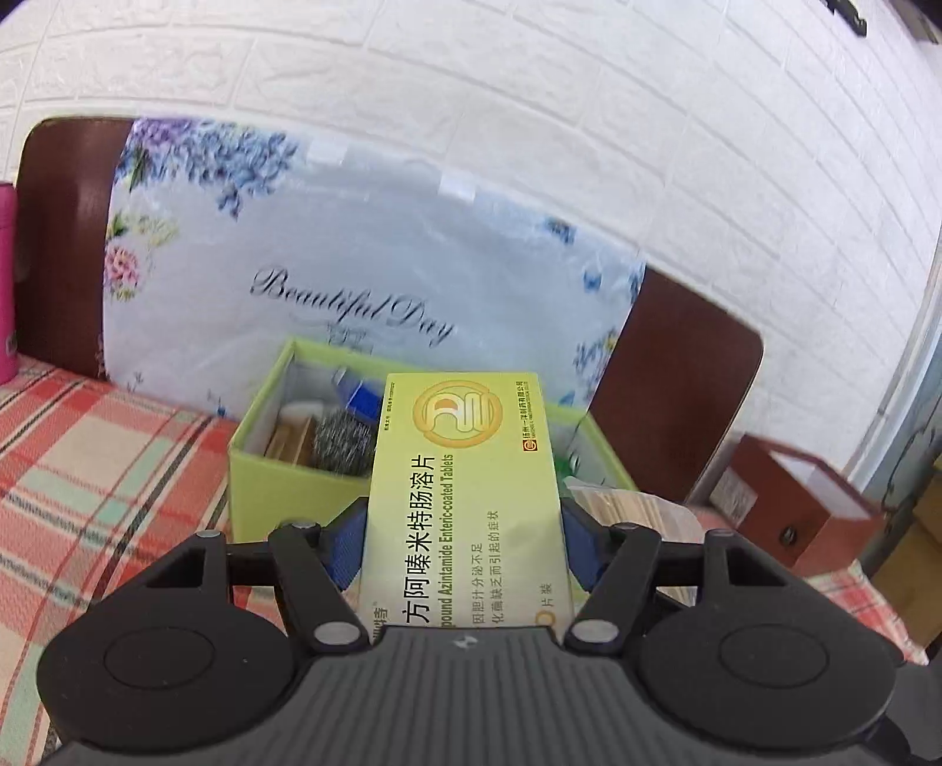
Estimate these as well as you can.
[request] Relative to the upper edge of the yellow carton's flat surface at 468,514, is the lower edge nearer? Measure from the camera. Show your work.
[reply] Normal (right, down, forward): (0.04, -0.75, -0.66)
Result: Yep
